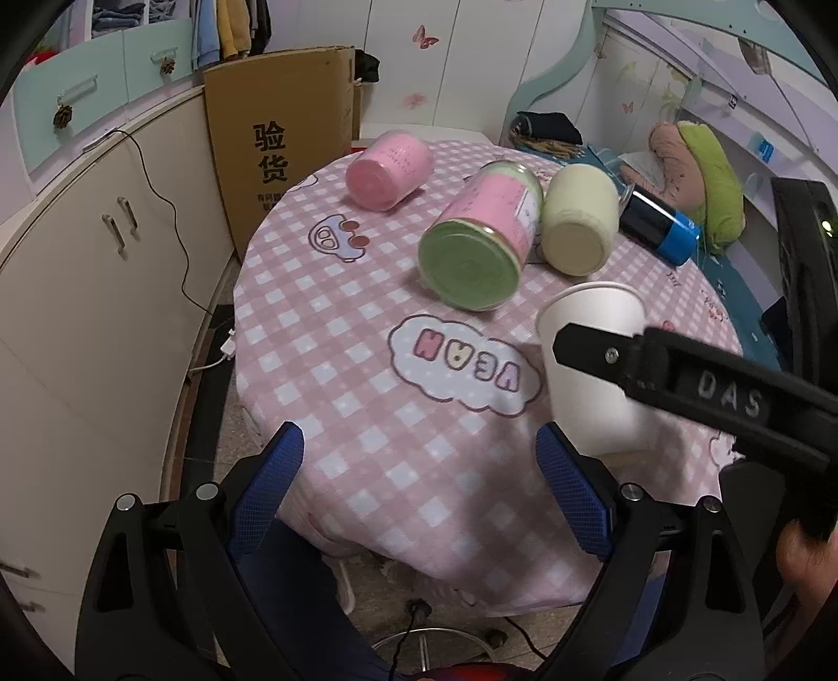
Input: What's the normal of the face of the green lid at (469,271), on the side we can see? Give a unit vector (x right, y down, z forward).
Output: x=-0.39, y=0.69, z=-0.61
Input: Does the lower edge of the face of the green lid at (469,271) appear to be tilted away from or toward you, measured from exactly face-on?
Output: away
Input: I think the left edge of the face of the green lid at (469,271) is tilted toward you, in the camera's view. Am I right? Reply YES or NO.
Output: NO
